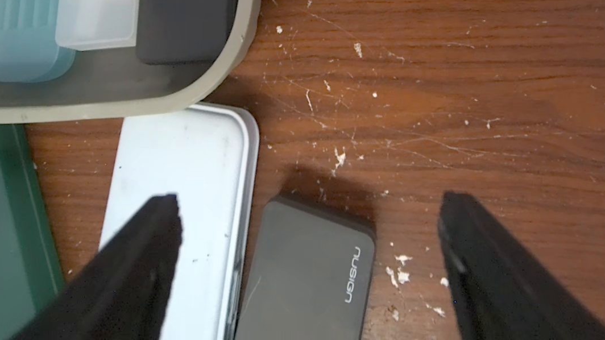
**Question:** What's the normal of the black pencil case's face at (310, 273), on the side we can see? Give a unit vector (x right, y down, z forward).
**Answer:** [-0.17, 0.17, -0.97]

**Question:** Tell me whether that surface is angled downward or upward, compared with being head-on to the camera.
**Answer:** Down.

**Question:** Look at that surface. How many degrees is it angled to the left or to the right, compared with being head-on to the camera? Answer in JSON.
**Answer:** {"direction": "left", "degrees": 10}

